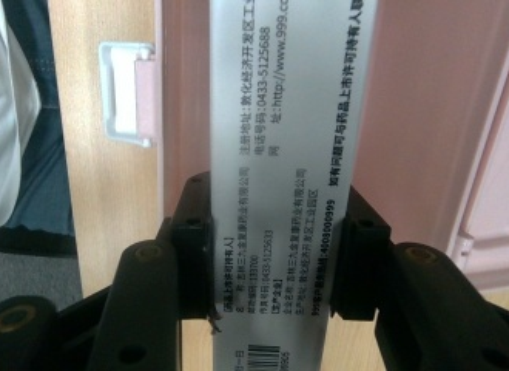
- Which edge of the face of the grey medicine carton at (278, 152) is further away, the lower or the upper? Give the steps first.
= Normal (right, down, forward): (0.05, 0.38, -0.93)
Result: Lower
